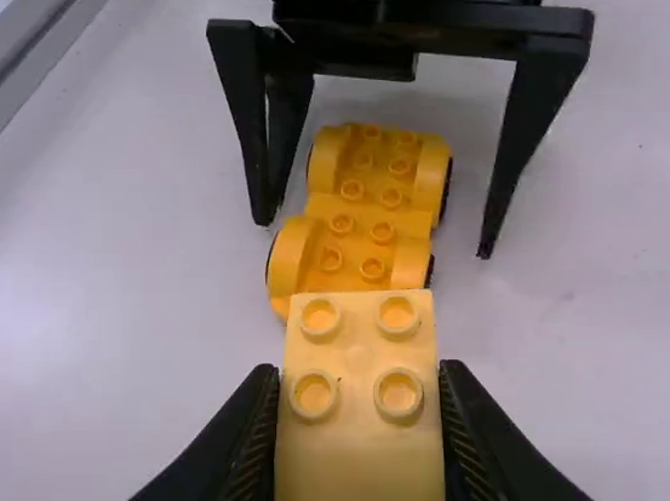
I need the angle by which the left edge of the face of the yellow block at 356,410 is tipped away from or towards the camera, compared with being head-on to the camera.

Away by 4 degrees.

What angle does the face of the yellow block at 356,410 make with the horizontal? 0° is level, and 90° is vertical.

2 degrees.

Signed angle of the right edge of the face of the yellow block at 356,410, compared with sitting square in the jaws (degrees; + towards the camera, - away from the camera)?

3

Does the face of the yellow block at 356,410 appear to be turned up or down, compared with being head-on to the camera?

Up.

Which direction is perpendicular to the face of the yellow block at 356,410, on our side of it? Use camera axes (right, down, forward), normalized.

(-0.11, -0.51, -0.86)

